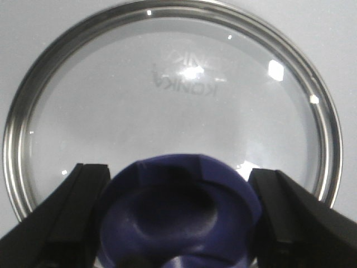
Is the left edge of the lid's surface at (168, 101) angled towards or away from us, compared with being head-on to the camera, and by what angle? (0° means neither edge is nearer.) 2 degrees away from us
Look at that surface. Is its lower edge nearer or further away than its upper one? Further away
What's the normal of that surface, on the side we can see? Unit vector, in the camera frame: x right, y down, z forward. [0.01, 0.26, -0.96]
